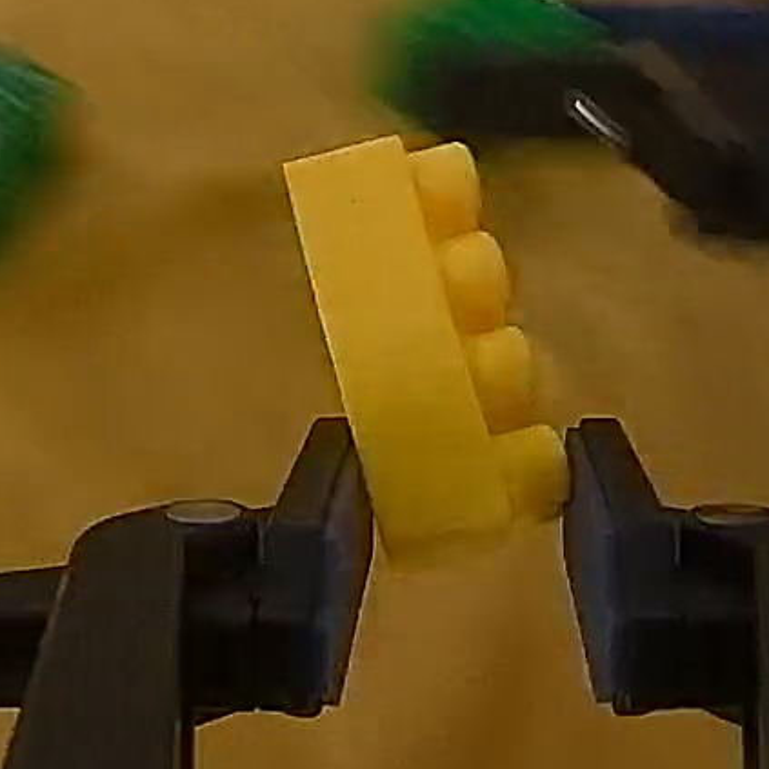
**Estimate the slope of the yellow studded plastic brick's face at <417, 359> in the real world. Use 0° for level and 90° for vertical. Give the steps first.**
Normal (right, down, forward): (-0.24, -0.13, -0.96)
Up: (0.43, -0.39, -0.81)
Result: 43 degrees

